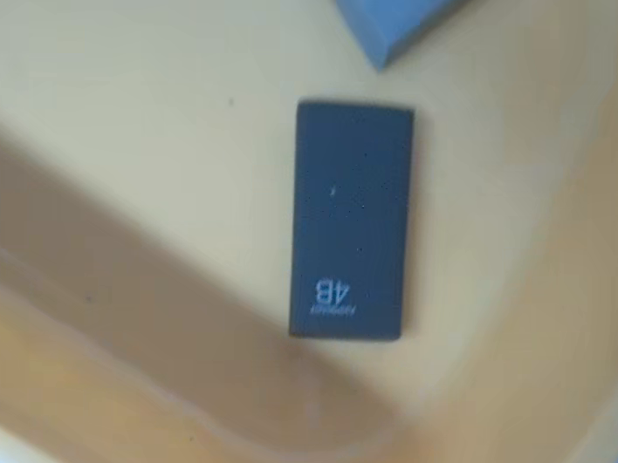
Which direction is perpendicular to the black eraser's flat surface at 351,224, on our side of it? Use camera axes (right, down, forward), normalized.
x=0.06, y=-0.27, z=-0.96

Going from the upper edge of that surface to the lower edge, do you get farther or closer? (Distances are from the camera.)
closer

